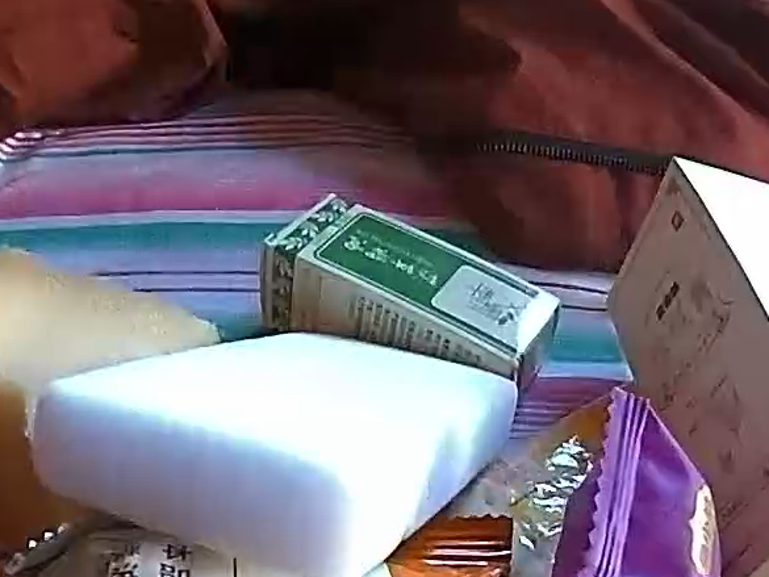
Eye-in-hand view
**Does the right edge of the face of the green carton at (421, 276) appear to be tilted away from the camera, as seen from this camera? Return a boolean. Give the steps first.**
Normal (right, down, forward): x=0.12, y=-0.73, z=-0.67
Result: True

